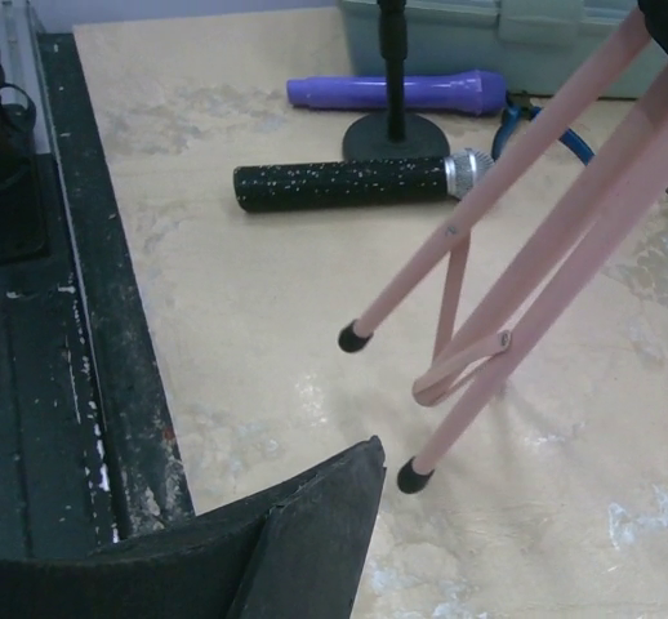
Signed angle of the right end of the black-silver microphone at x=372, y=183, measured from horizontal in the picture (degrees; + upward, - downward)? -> 4
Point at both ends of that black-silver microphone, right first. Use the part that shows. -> x=494, y=174 and x=235, y=192
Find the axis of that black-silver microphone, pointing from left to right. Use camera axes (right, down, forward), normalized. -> x=0.99, y=-0.13, z=-0.11
